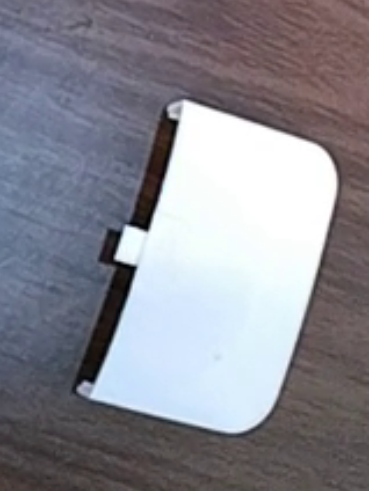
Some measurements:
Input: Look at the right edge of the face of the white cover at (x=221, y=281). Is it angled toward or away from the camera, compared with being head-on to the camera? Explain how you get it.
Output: Normal (right, down, forward): x=0.36, y=0.03, z=-0.93
Result: away from the camera
